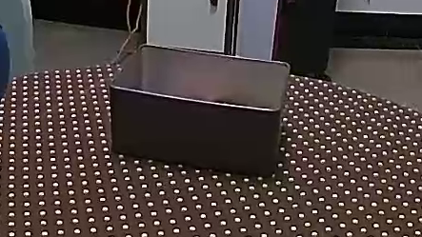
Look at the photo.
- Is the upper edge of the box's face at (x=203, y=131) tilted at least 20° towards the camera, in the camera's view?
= yes
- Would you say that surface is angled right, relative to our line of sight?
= no
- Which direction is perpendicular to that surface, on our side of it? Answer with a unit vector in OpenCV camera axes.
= [-0.19, 0.51, -0.84]
